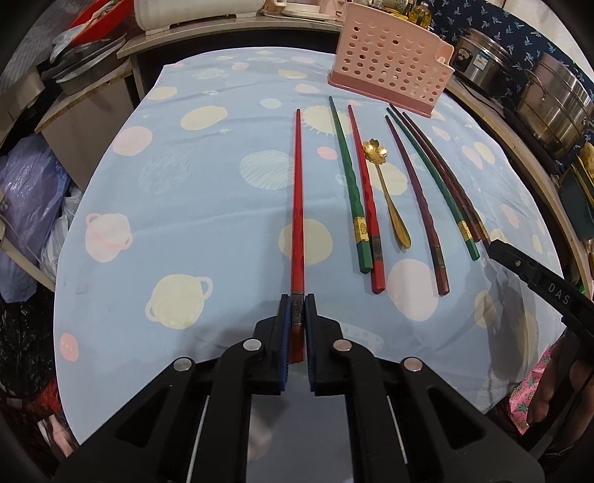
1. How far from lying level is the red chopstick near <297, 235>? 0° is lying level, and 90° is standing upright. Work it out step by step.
Ends: upper <298, 109>; lower <297, 362>
Axis, lower to upper (right, down, forward): x=0.01, y=-0.86, z=0.50
Up: x=0.13, y=-0.47, z=-0.87
Result: 2 degrees
